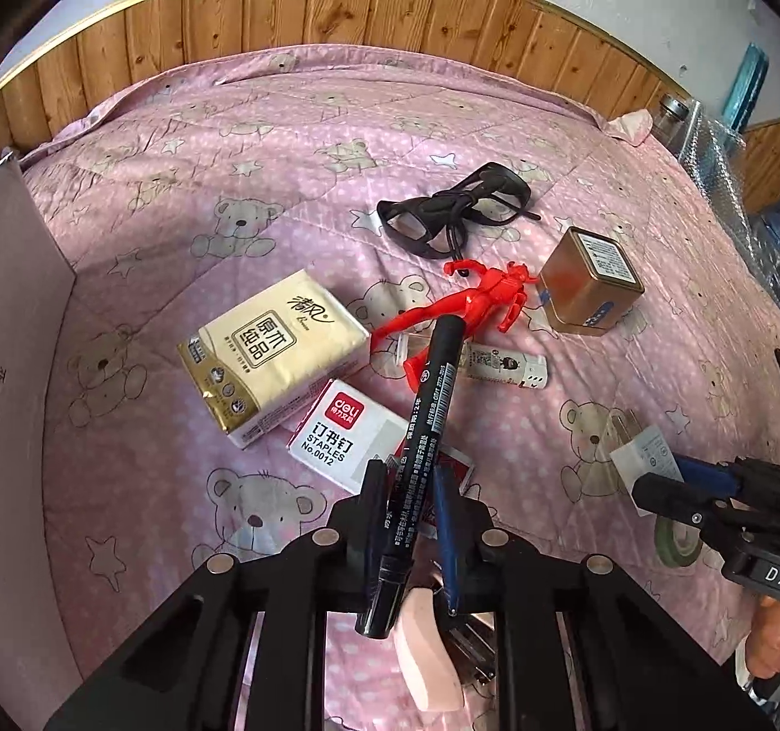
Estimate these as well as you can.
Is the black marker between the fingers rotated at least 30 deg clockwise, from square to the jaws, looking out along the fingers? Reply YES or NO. NO
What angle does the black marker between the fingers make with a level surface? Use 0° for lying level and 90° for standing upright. 6 deg
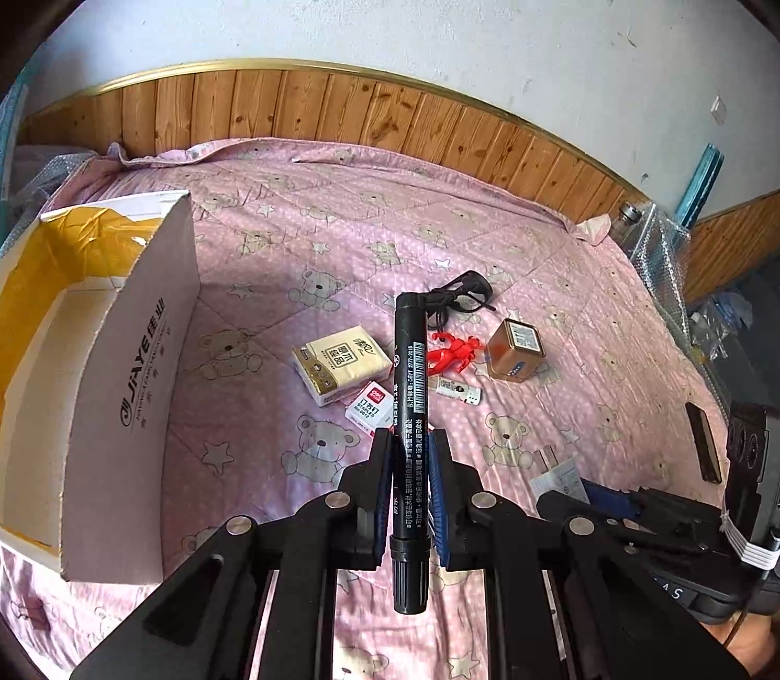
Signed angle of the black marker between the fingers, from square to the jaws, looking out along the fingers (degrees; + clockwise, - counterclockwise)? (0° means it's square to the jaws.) -1
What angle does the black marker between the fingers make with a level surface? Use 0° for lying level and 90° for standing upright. 21 deg
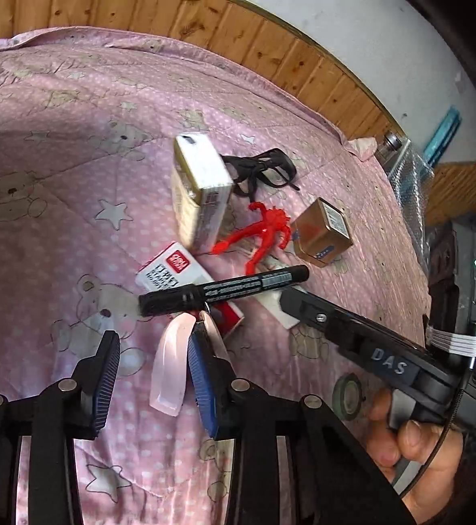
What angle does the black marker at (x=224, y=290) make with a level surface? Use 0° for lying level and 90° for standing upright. 4 deg
